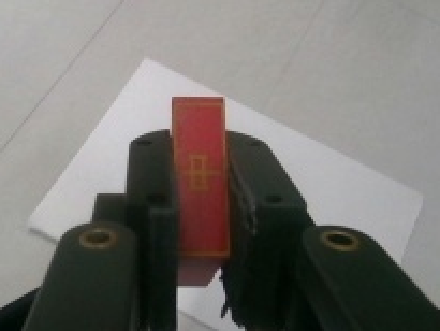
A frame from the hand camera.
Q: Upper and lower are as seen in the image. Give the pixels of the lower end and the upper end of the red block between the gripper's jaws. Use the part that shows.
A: [205, 285] and [199, 97]
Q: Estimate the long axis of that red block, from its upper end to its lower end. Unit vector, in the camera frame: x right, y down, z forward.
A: (0.05, 0.94, -0.33)
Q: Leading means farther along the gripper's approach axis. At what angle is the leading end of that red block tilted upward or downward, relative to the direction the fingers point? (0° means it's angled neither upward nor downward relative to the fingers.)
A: 59 degrees upward.
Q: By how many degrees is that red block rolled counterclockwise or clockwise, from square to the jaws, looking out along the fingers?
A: 1 degree counterclockwise.
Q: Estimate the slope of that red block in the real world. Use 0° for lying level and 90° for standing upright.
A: 9 degrees.
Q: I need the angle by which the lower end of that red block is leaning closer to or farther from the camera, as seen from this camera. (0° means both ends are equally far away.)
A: 17 degrees closer to the camera.
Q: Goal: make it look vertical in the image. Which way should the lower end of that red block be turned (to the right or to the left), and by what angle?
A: Turn it 2 degrees to the left.
